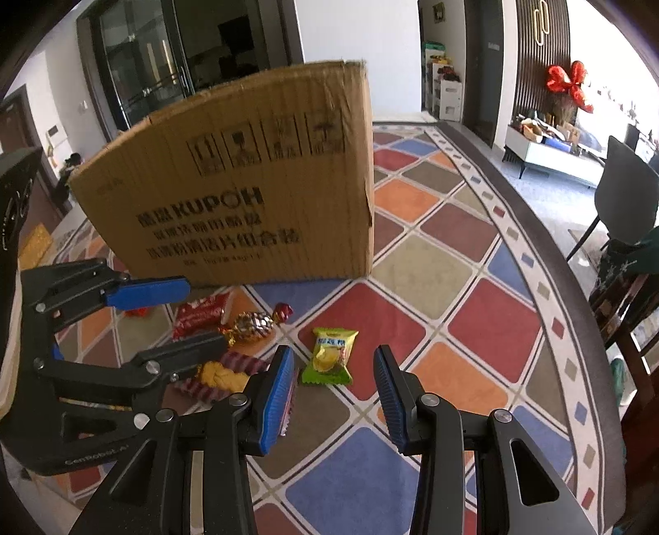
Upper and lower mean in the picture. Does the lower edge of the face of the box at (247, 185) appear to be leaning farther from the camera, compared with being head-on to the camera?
yep
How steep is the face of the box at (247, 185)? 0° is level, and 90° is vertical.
88 deg
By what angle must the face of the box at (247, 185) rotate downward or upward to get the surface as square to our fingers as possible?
turn it up by 39 deg
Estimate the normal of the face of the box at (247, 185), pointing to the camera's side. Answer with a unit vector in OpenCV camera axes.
x=-0.02, y=0.77, z=-0.64
